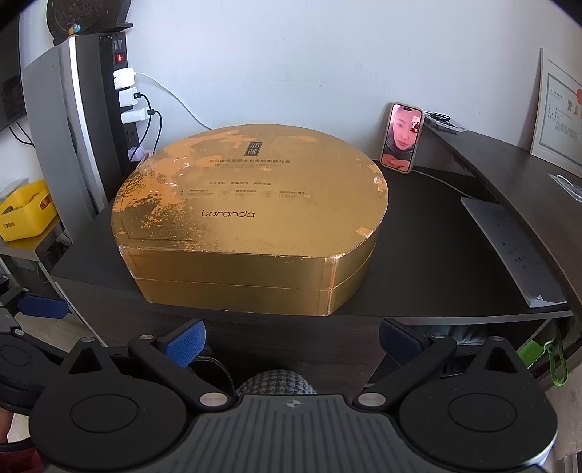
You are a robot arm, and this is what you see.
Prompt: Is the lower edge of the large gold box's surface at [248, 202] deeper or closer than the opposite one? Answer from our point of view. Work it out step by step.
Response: Normal (right, down, forward): x=0.01, y=-0.72, z=-0.69
Result: closer

